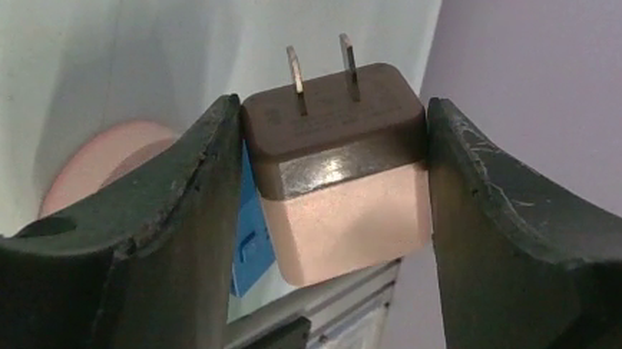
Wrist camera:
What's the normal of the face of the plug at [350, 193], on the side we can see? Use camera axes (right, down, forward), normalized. x=0.20, y=0.62, z=-0.76
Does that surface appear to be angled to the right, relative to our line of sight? yep
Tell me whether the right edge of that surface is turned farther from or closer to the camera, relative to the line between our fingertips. farther
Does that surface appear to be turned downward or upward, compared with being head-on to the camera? down
